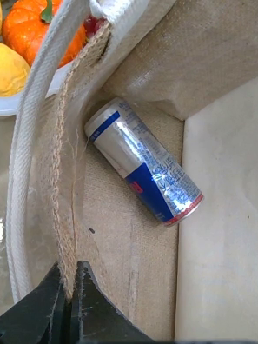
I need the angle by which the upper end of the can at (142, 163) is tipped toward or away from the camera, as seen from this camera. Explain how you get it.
Ends: upper (98, 110); lower (186, 216)
Axis, lower to upper (right, down, forward): x=-0.64, y=-0.77, z=-0.04
Result: Toward the camera by 3°.

